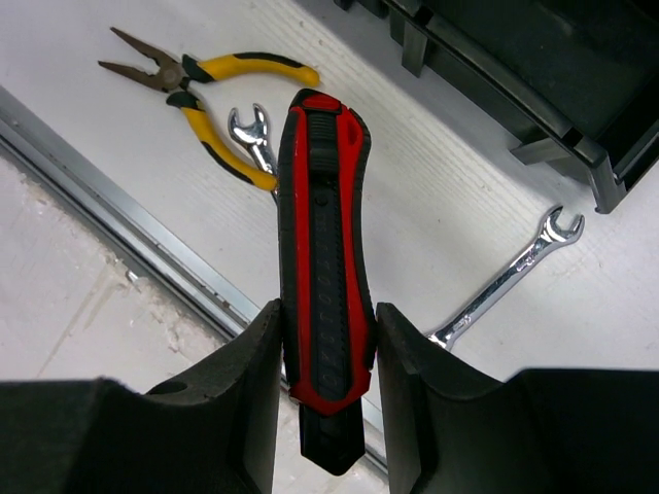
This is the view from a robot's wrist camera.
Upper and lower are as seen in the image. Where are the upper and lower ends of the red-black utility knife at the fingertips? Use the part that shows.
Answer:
(318, 88) and (335, 473)
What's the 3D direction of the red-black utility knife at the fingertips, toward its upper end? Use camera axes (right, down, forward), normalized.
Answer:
[-0.04, -0.90, 0.44]
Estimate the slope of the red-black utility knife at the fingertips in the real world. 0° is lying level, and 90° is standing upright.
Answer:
32 degrees
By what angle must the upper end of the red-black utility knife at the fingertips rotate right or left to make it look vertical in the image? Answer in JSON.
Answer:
{"turn": "right", "degrees": 2}
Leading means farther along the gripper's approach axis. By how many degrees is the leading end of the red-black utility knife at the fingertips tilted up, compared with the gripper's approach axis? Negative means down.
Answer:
16
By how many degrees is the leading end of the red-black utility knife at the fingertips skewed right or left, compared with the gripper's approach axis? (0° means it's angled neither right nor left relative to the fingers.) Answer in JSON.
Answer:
{"direction": "left", "degrees": 2}
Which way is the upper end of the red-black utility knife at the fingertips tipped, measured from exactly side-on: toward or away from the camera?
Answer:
away
